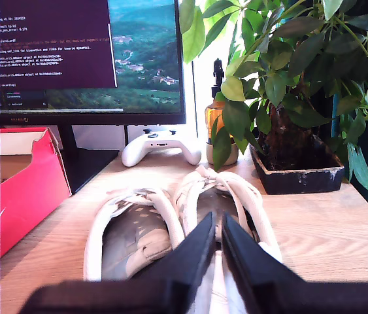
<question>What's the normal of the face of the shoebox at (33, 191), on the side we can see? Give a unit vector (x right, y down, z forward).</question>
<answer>x=0.96, y=0.06, z=-0.27</answer>
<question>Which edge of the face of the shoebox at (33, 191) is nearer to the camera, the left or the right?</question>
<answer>the left edge</answer>
